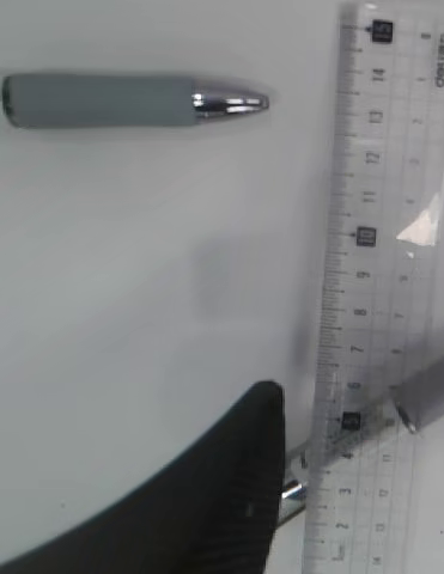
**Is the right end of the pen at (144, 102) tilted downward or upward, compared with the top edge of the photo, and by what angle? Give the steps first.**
Ends: right (268, 102); left (2, 103)
Result: 0°

